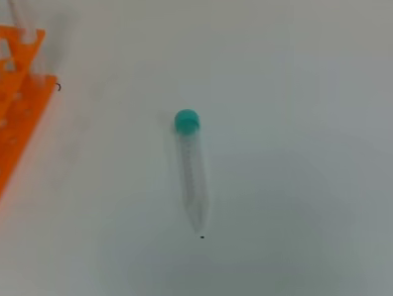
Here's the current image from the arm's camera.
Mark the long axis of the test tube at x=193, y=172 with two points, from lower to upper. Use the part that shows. x=199, y=233 and x=186, y=110
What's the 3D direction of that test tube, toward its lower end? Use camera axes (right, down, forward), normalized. [0.08, 0.70, -0.71]
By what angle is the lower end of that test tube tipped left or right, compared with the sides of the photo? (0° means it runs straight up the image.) 6° right
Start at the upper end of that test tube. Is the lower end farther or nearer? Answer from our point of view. nearer
